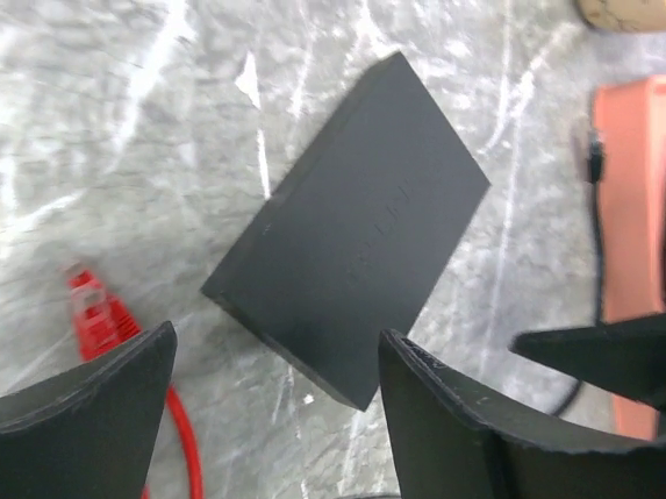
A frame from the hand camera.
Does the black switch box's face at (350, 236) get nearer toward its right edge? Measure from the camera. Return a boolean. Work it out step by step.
Normal (right, down, forward): x=0.59, y=-0.04, z=-0.81
Result: False
